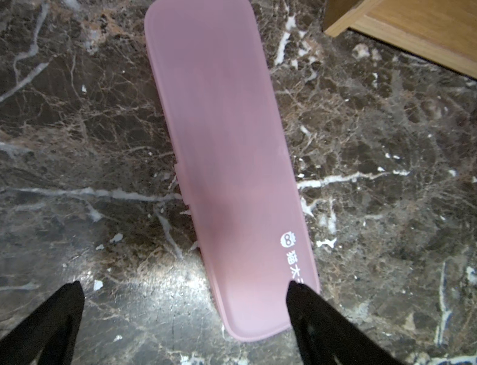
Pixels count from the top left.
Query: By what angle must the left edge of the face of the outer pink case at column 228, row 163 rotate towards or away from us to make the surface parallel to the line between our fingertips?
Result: turn it away from us by 7°
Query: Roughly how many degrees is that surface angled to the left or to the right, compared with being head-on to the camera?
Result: right by 18°
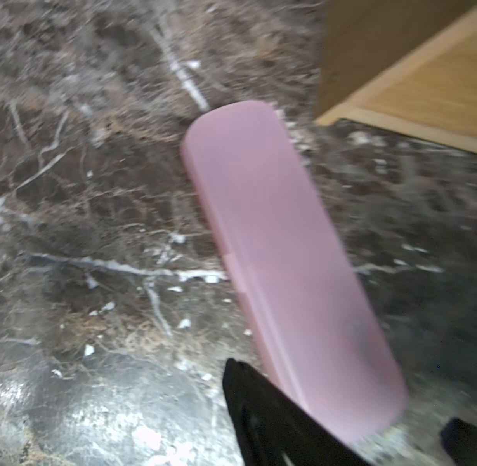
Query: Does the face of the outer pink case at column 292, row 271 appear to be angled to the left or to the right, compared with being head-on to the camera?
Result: right
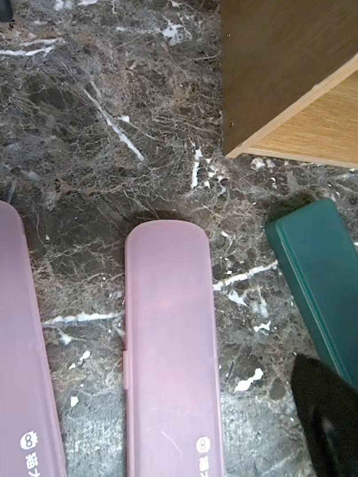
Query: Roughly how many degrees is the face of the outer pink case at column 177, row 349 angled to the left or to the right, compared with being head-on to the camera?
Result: right by 16°
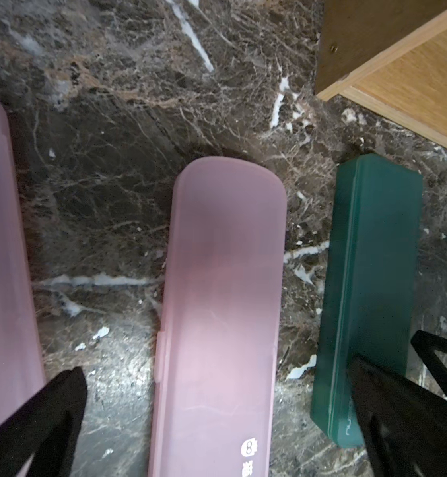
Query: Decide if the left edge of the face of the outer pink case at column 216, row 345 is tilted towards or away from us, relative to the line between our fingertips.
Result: towards
